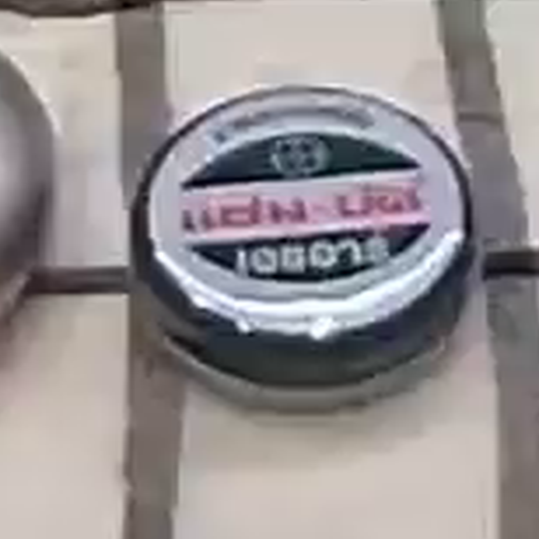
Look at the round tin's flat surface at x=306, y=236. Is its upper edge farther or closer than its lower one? Farther.
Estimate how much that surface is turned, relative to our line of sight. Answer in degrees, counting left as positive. 0
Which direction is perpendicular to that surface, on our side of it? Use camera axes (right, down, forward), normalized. (-0.01, -0.56, -0.83)
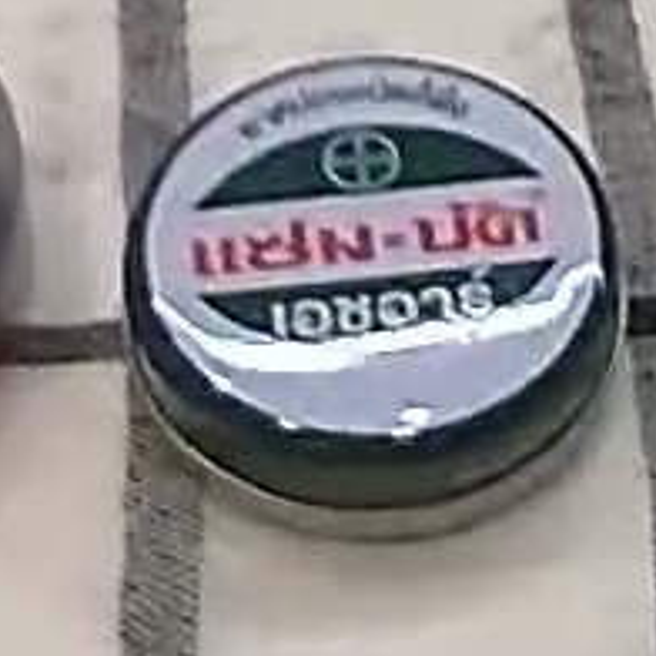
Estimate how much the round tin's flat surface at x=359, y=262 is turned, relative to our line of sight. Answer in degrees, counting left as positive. 2
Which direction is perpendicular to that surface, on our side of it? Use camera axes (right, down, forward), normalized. (-0.05, -0.52, -0.85)
